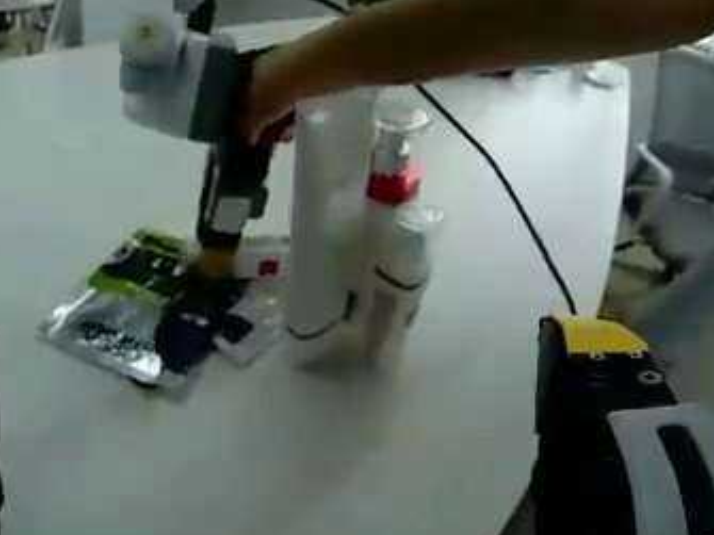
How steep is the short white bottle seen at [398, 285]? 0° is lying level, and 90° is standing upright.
88 deg.
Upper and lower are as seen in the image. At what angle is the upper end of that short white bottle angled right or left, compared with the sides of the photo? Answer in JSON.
{"direction": "right", "degrees": 14}
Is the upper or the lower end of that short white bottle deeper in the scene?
Lower.
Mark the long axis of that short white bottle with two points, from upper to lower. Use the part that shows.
[417, 203] and [375, 365]
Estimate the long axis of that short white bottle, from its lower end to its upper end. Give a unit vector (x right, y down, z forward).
(0.13, -0.79, -0.60)
